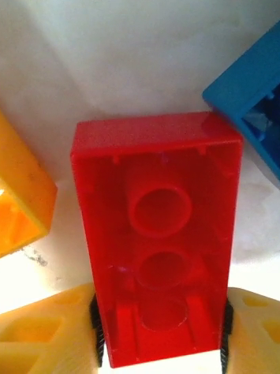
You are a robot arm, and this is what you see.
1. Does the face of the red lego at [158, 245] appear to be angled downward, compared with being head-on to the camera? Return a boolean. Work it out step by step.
Normal (right, down, forward): x=0.07, y=0.43, z=-0.90
Result: true
